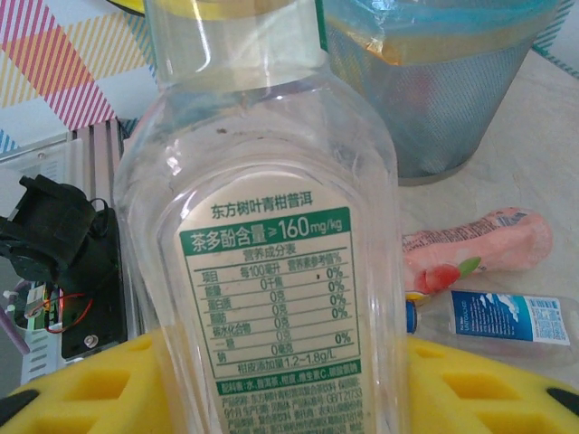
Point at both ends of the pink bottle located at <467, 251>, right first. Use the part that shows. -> <549, 226> and <398, 273>
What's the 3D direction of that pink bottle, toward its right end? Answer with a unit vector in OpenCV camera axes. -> [0.96, -0.27, 0.09]
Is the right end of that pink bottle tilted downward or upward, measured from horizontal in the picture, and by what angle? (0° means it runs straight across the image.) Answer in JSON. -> {"direction": "up", "degrees": 17}
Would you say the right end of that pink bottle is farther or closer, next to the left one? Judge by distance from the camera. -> farther
